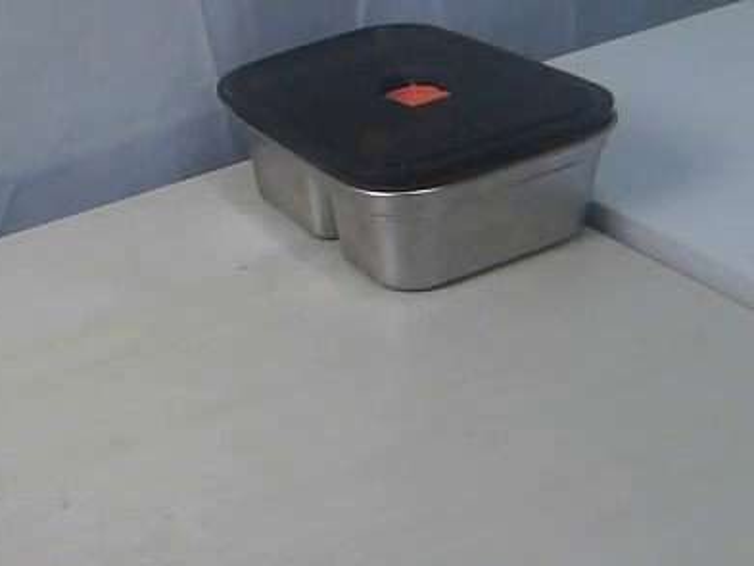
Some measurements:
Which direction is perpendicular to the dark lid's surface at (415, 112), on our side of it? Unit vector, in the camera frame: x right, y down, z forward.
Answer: [-0.07, -0.86, -0.50]
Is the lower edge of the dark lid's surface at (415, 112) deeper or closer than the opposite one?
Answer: Closer
